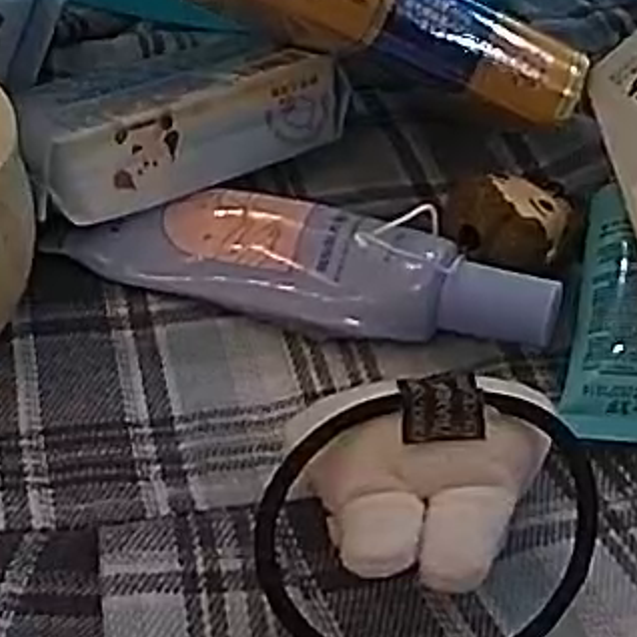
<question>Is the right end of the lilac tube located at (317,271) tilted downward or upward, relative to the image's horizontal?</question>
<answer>down</answer>
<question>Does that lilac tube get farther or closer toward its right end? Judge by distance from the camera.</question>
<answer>closer</answer>
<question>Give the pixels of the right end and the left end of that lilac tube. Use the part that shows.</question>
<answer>(567,312) and (70,216)</answer>
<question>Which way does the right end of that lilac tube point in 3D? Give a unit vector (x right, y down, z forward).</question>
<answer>[0.94, 0.21, -0.28]</answer>
